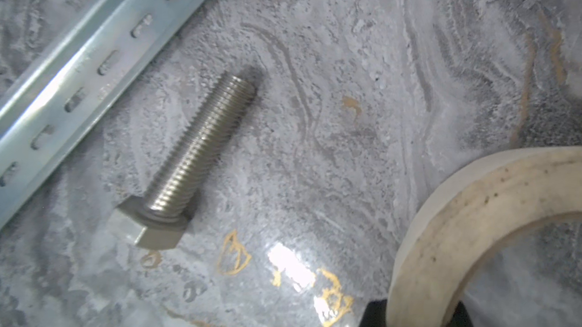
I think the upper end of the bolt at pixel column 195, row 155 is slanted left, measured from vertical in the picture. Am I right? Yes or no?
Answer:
no
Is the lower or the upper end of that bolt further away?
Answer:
lower
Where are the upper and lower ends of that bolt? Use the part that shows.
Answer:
column 244, row 78 and column 136, row 246
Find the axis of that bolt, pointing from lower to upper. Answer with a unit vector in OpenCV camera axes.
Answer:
x=0.50, y=-0.86, z=-0.10
